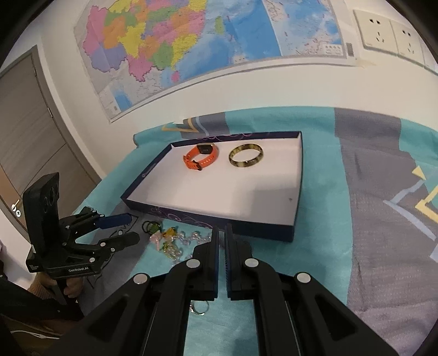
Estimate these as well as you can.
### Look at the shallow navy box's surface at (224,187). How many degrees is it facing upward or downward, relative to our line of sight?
47° upward.

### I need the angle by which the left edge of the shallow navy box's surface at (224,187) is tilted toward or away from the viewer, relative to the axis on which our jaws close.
18° away from the viewer.

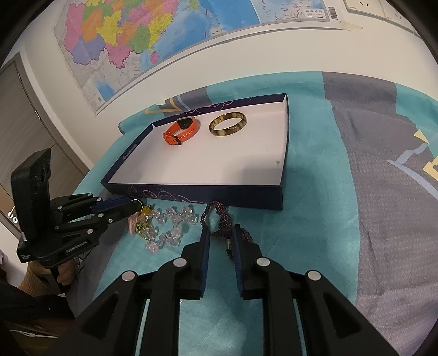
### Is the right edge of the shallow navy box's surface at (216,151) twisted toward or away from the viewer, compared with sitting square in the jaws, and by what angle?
21° toward the viewer.

